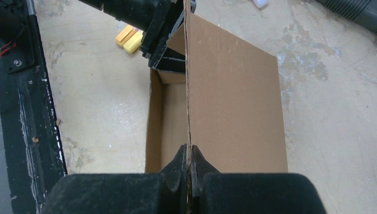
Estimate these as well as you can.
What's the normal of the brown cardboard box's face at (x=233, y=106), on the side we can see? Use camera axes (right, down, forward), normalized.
[0.66, -0.16, -0.73]
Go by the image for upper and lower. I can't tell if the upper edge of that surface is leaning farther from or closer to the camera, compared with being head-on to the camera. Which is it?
farther from the camera
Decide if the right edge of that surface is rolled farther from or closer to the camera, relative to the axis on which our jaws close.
farther from the camera
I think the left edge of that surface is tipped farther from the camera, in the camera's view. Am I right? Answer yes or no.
no
